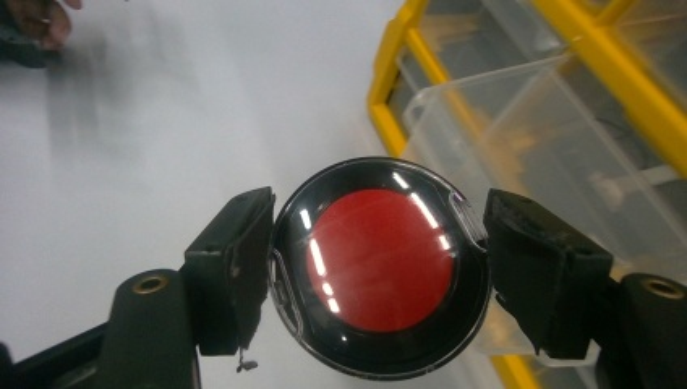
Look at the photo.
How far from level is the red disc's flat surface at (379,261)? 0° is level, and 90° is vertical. 11°
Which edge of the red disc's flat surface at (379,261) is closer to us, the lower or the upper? Lower
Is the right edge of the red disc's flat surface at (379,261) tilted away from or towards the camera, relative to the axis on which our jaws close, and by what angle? Towards by 1°
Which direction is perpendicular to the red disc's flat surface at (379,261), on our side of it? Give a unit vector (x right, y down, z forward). x=0.00, y=-0.43, z=-0.90
